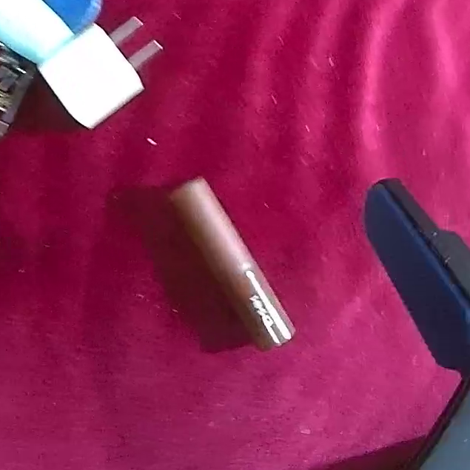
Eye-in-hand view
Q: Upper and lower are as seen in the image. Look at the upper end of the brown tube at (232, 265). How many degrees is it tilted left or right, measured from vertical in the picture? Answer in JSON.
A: {"direction": "left", "degrees": 33}
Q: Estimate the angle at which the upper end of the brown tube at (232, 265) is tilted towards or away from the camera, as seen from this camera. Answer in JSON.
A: {"direction": "towards", "degrees": 7}
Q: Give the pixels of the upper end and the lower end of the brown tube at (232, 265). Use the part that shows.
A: (181, 186) and (284, 343)
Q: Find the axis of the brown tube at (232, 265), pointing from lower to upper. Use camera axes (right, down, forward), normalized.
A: [-0.53, -0.84, -0.07]
